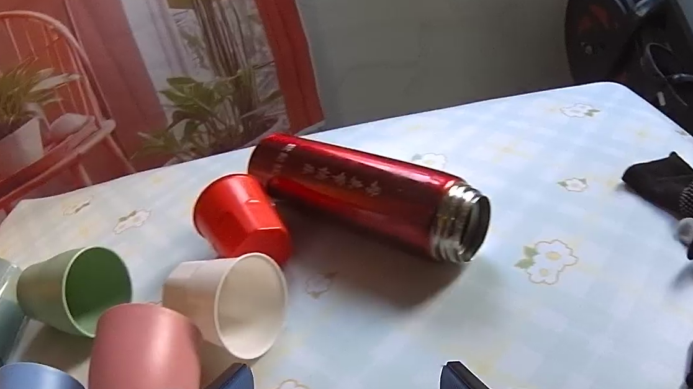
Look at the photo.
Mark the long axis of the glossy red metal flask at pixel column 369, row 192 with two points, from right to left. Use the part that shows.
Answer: column 485, row 236 and column 252, row 151
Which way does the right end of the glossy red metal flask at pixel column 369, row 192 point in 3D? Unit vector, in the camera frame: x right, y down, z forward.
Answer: (0.75, 0.29, -0.60)
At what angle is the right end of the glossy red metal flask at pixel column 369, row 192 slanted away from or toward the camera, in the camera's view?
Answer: 37 deg toward the camera.
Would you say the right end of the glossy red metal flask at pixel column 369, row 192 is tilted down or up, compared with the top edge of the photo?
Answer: Down.
